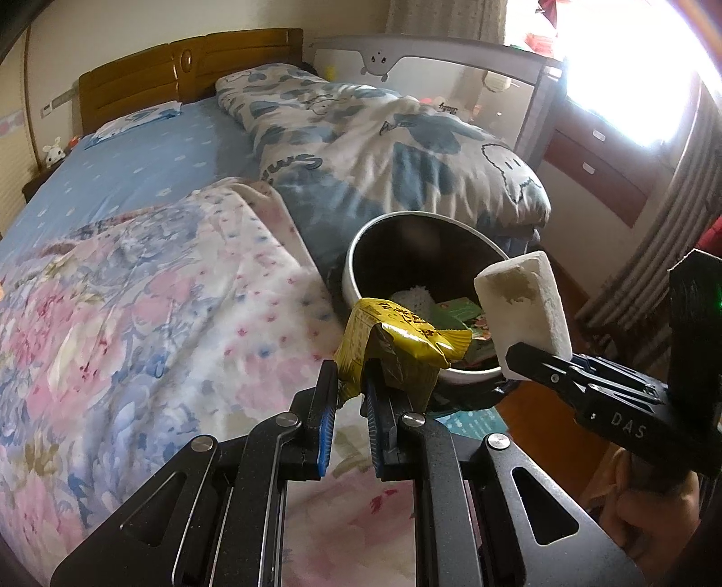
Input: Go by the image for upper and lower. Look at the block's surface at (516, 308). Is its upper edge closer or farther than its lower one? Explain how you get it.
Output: Normal (right, down, forward): x=-0.67, y=0.35, z=-0.66
Result: closer
